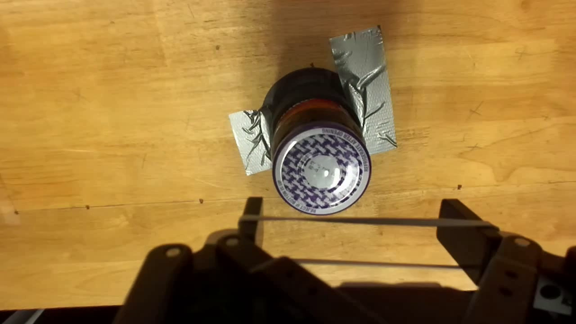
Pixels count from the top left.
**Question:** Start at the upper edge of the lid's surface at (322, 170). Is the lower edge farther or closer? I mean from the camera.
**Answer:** farther

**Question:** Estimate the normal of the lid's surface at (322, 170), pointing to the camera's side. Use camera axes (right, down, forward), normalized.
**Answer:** (-0.05, 0.46, -0.88)

